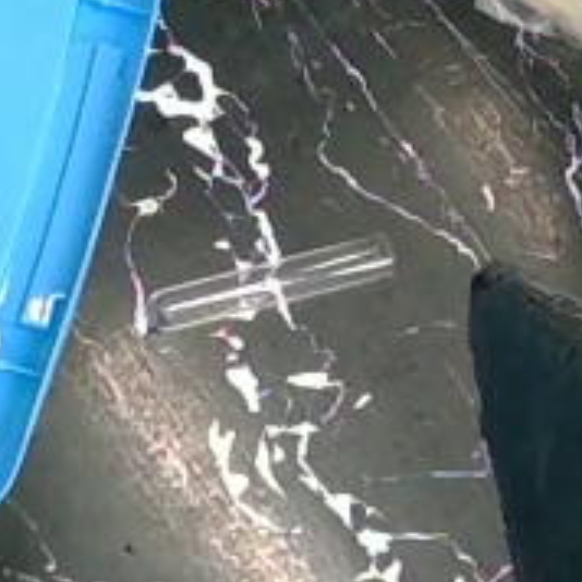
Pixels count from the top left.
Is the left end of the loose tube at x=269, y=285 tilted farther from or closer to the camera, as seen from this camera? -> Closer.
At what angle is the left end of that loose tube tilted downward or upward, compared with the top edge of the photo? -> 15 deg down.
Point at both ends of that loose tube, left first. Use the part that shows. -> x=147, y=316 and x=392, y=252
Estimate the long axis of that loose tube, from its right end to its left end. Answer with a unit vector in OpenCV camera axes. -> (-0.92, 0.25, -0.31)
